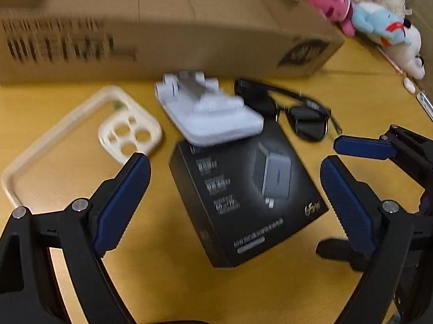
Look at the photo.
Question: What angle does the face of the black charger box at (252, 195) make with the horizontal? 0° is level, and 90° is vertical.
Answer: 3°

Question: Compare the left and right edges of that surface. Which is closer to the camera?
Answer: The left edge

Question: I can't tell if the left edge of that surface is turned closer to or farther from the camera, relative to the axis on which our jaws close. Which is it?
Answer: Closer to the camera

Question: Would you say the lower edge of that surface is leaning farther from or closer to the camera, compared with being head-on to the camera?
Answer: Closer to the camera

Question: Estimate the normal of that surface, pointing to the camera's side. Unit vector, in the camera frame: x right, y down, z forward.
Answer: (0.29, -0.37, -0.88)

